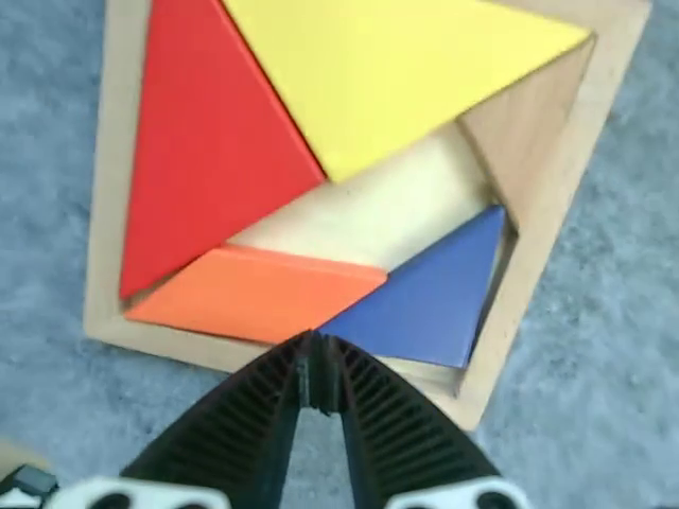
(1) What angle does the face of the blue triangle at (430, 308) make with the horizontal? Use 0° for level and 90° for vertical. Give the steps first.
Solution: Normal (right, down, forward): (-0.09, 0.29, -0.95)
Up: (-0.07, 0.30, -0.95)
Result: 1°
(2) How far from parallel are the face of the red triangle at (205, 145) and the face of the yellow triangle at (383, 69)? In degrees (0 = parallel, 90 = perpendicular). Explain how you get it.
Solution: Normal (right, down, forward): (-0.07, 0.30, -0.95)
Other normal: (-0.07, 0.28, -0.96)
Result: 1°
